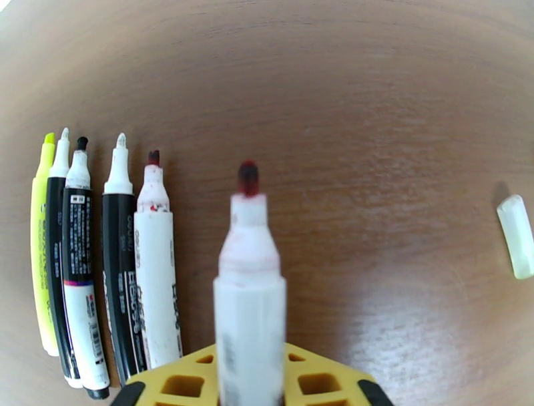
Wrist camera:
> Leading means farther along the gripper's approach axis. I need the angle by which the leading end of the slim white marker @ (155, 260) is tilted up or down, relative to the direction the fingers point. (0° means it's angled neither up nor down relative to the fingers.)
56° up.
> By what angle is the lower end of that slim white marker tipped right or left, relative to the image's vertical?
4° right.
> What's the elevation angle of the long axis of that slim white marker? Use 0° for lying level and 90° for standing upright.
3°.
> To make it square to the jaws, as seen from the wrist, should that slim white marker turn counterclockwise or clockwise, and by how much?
Turn it 4° clockwise.
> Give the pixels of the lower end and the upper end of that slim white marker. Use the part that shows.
(167, 367) and (153, 150)
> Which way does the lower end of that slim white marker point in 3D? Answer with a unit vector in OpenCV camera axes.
x=0.06, y=0.99, z=-0.13
